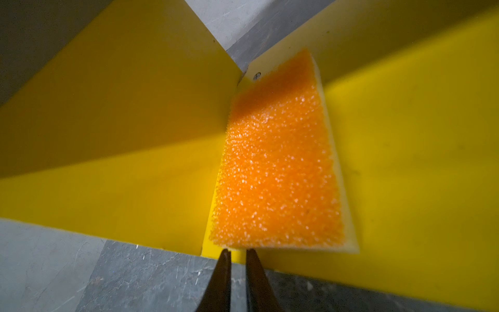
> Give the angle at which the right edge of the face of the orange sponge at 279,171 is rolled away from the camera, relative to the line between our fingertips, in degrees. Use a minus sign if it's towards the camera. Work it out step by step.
Normal (right, down, forward): (-0.56, -0.44, -0.70)
Line between the fingertips: (1.00, 0.00, 0.07)
Result: -38
